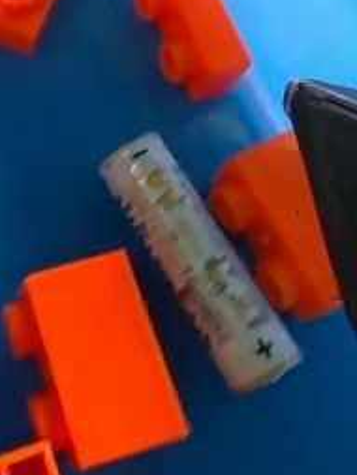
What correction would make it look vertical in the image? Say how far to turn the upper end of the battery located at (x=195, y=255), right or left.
turn it right by 31 degrees
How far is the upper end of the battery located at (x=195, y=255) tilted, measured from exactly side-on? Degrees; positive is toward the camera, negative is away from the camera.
0
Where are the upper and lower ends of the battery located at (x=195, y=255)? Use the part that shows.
(x=128, y=143) and (x=271, y=381)
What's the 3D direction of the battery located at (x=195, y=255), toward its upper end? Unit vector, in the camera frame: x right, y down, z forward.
x=-0.50, y=-0.87, z=0.03
